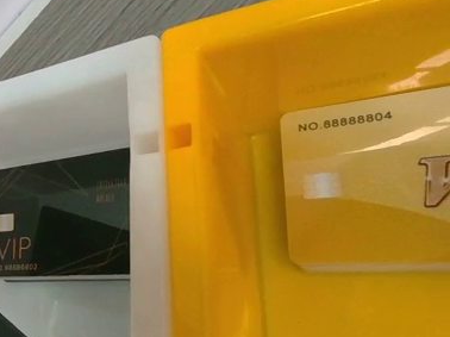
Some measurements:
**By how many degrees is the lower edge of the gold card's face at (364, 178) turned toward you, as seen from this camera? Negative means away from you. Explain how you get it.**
Normal (right, down, forward): x=-0.18, y=-0.13, z=-0.97
Result: 6

